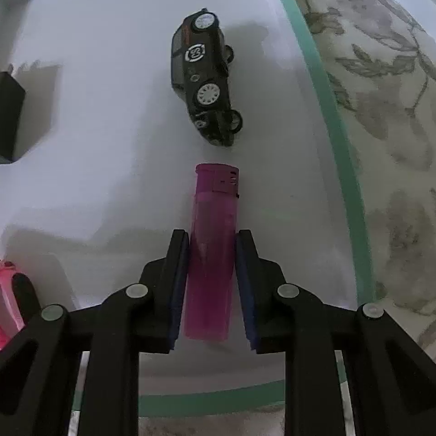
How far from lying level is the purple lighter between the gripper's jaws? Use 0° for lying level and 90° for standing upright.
1 deg
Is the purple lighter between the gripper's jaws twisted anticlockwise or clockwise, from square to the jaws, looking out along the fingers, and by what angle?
clockwise by 7 deg
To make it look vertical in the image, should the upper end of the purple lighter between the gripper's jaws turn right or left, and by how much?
turn it left by 6 deg
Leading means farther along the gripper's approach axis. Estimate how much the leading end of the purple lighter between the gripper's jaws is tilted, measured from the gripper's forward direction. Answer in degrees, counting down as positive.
-61
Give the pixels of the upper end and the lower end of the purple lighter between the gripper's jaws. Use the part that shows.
(221, 164) and (202, 340)
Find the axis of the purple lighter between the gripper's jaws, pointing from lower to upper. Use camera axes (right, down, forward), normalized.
(0.10, -0.99, 0.07)
